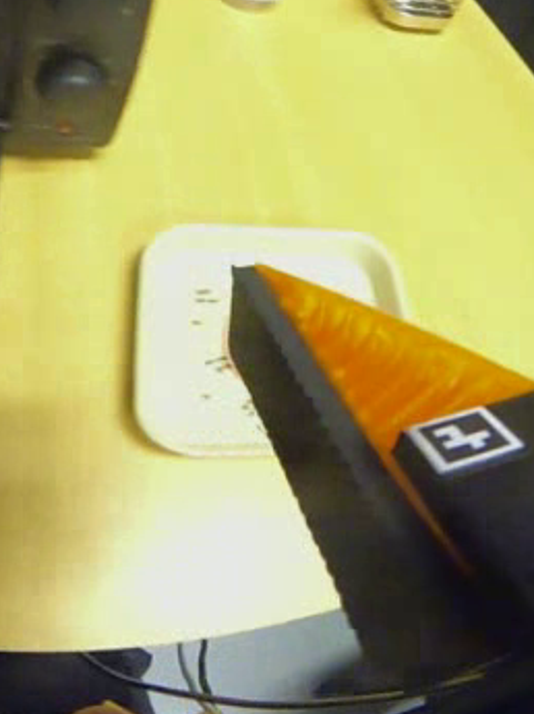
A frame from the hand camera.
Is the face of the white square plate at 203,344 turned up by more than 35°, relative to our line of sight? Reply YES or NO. NO
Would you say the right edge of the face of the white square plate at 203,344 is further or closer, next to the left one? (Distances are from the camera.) further
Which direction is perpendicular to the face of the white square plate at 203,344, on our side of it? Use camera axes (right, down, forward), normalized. x=0.34, y=-0.35, z=-0.87
